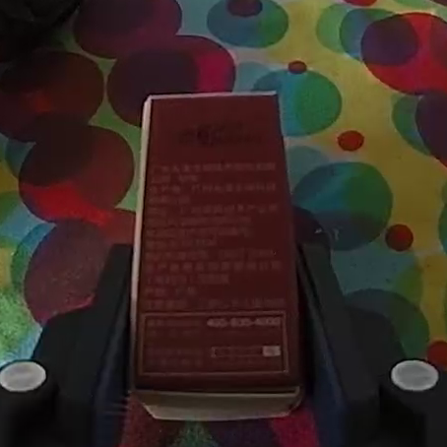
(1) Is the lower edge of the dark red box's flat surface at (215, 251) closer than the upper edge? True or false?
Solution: True
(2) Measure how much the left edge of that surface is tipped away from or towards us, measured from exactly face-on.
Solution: Away by 2°
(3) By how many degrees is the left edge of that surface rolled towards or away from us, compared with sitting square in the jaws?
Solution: Away by 3°
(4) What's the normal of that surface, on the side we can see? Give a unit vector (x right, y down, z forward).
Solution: (-0.03, -0.43, -0.90)
